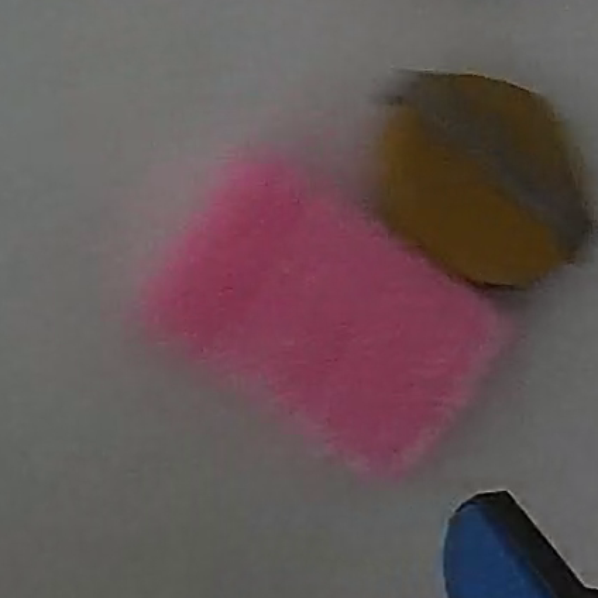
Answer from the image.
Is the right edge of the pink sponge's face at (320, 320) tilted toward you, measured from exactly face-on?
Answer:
No.
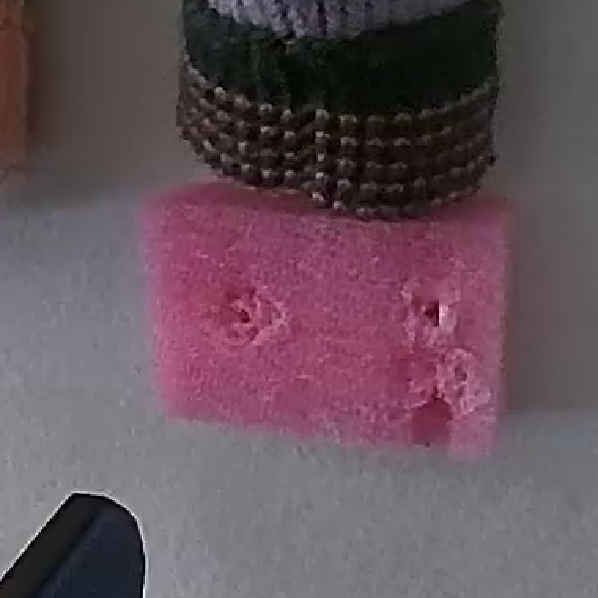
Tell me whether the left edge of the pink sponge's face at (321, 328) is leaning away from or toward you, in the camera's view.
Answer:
Away from me.
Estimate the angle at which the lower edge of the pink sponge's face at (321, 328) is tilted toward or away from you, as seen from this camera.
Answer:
Away from me by 23 degrees.
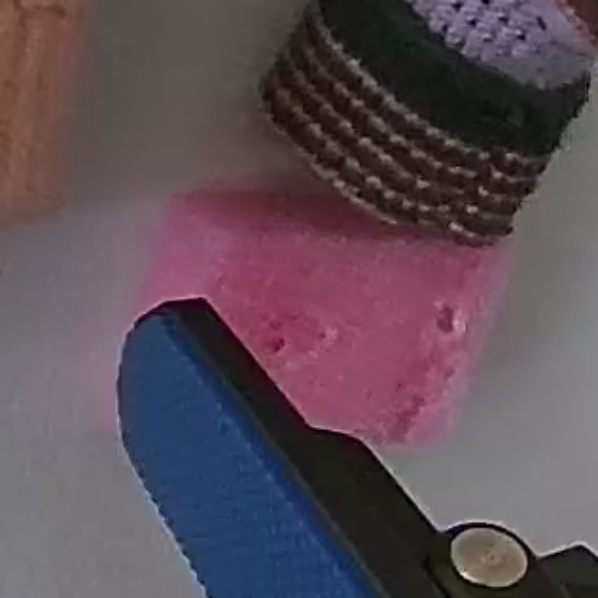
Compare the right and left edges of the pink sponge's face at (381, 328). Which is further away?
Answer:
The right edge.
